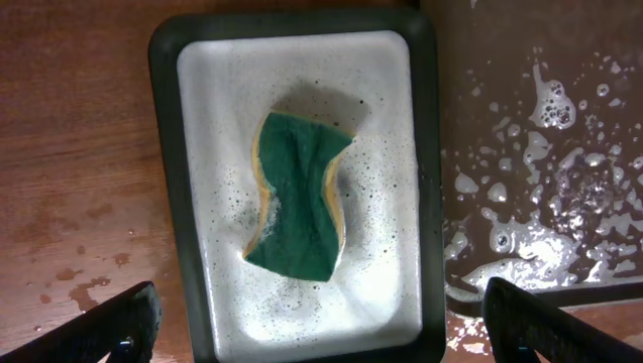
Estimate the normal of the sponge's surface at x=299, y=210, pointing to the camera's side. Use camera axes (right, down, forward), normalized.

x=-0.01, y=0.08, z=-1.00

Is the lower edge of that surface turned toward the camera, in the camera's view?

nope

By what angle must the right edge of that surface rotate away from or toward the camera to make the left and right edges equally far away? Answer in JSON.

{"turn": "away", "degrees": 4}

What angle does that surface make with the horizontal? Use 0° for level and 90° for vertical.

5 deg

